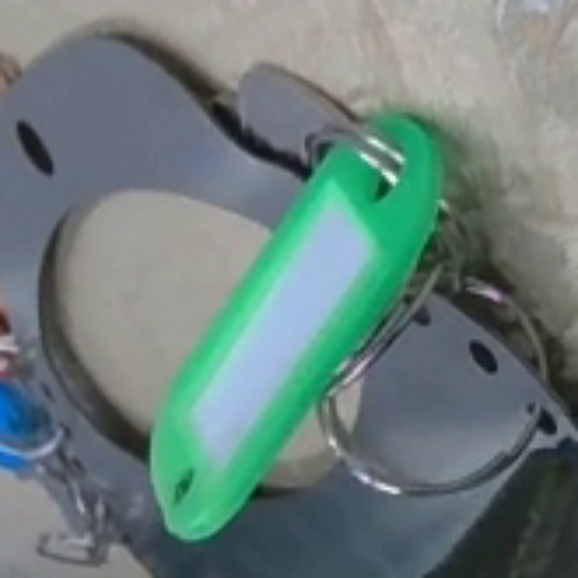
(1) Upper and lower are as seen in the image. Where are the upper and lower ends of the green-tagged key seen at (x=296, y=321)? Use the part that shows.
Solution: (x=425, y=126) and (x=161, y=527)
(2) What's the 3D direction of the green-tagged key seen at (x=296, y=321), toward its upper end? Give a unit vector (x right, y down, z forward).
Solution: (0.51, -0.81, -0.30)
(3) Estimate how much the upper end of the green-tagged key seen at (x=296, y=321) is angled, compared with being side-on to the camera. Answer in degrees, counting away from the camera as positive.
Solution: -18
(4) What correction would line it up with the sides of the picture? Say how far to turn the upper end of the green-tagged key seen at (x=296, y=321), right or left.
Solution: Turn it left by 33 degrees.
